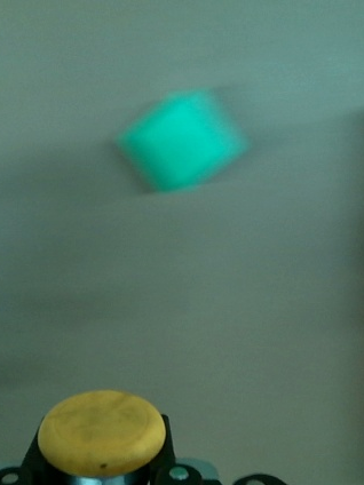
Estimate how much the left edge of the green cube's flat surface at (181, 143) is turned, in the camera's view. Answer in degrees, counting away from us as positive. -3
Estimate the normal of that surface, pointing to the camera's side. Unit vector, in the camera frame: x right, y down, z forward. [0.05, 0.24, -0.97]
